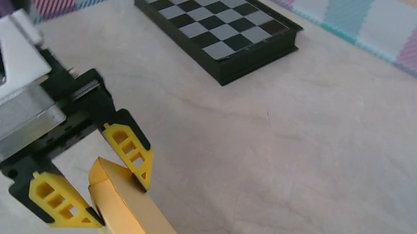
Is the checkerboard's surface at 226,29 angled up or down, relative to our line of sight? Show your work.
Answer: Normal (right, down, forward): (-0.05, -0.69, -0.72)
Result: Up.
